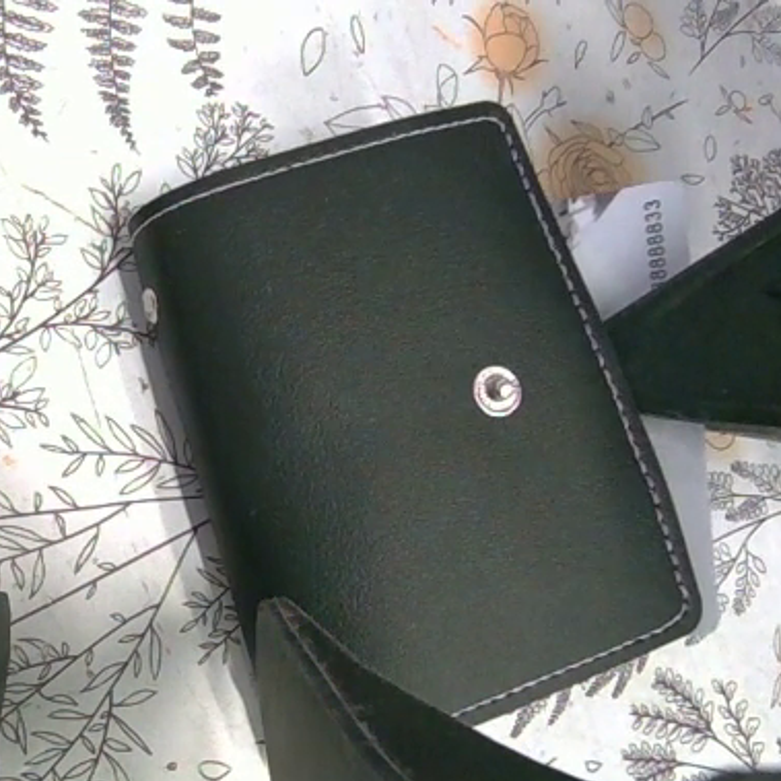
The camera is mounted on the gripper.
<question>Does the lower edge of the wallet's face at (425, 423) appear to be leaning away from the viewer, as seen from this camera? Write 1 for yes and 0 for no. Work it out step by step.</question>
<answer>Normal (right, down, forward): x=0.32, y=-0.23, z=-0.92
Result: 0</answer>
